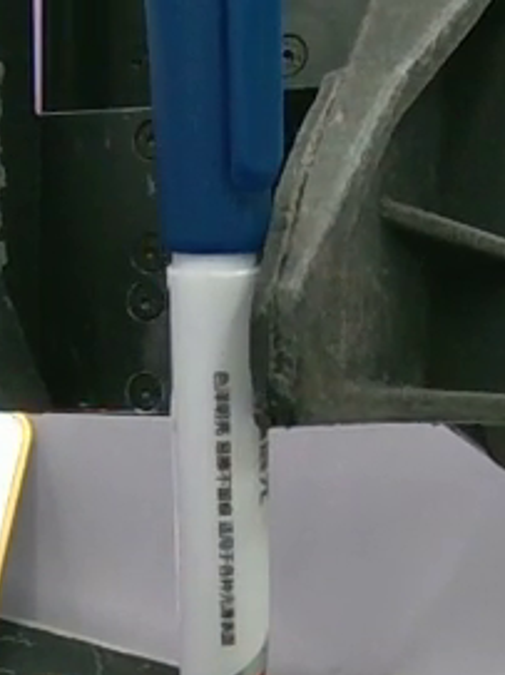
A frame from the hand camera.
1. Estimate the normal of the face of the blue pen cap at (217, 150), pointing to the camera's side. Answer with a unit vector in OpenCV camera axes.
[0.08, 0.18, -0.98]
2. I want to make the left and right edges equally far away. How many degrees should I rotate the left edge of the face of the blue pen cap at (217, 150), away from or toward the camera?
turn it away from the camera by 3 degrees
